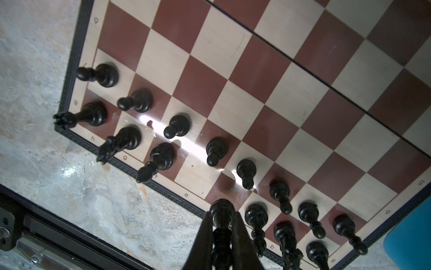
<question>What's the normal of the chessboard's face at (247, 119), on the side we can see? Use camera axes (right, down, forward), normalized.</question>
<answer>x=-0.13, y=0.29, z=-0.95</answer>
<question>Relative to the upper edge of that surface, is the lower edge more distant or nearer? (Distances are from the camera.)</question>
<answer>More distant.</answer>
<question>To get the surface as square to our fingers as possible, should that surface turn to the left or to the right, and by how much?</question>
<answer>Turn it 6 degrees right.</answer>
